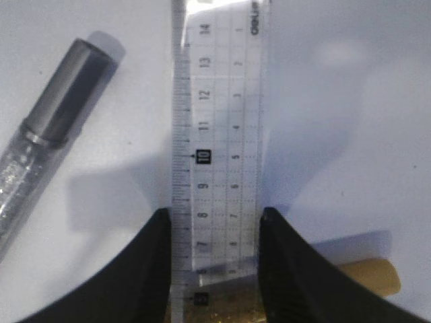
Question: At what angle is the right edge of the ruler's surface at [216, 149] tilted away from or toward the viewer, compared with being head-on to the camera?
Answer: Away by 3 deg

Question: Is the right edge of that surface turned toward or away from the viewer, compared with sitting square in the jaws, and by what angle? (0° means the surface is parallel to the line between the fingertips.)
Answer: Away by 1 deg

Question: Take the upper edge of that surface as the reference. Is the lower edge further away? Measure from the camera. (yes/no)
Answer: Yes

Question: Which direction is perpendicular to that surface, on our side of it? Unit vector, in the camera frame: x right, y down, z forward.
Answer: [0.05, 0.25, -0.97]

